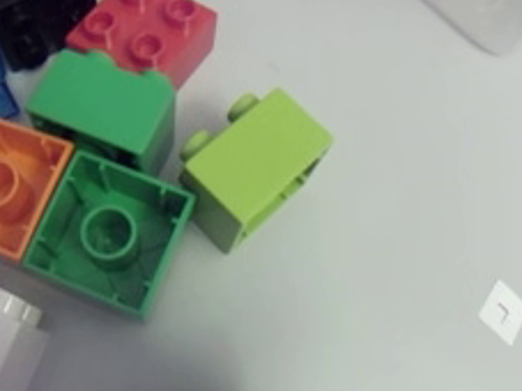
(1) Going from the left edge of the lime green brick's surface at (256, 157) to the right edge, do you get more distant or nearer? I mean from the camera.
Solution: More distant
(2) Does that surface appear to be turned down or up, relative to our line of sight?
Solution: Up
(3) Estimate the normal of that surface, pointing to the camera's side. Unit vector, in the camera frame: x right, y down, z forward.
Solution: [0.18, -0.31, -0.93]
